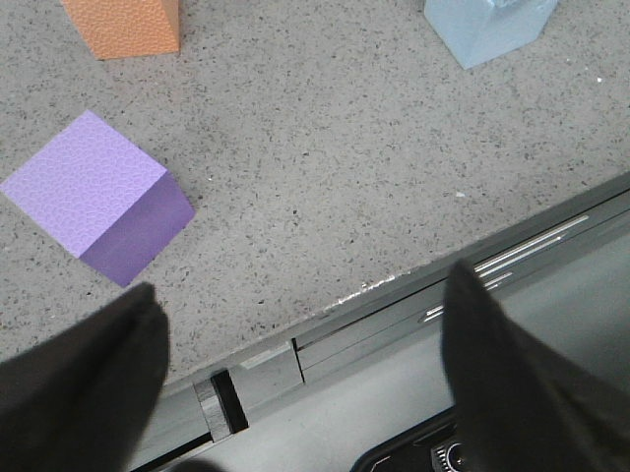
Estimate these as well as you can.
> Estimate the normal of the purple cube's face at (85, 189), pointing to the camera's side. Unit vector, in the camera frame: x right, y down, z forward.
[-0.01, -0.34, -0.94]
